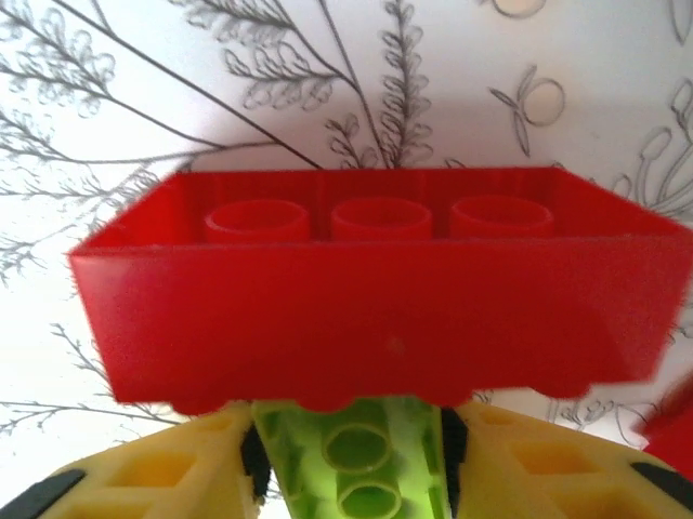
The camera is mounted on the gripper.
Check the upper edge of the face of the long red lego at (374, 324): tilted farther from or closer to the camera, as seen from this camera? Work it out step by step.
Normal (right, down, forward): [0.05, 0.39, -0.92]
Result: Closer to the camera.
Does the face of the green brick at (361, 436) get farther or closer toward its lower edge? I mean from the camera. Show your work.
Normal (right, down, forward): [0.01, 0.44, -0.90]
Result: Farther.
